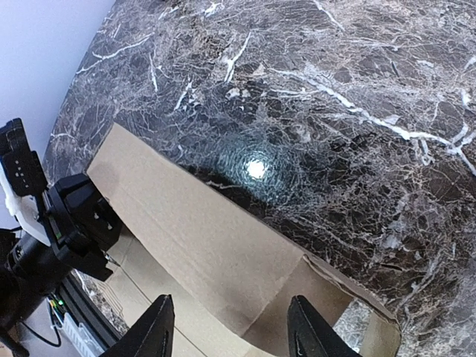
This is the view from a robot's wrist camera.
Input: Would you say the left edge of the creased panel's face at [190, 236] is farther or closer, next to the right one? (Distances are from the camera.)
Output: Farther
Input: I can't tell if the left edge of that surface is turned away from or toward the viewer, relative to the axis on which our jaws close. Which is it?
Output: Away from the viewer
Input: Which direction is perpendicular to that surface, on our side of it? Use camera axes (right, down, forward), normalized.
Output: x=-0.38, y=-0.33, z=-0.86
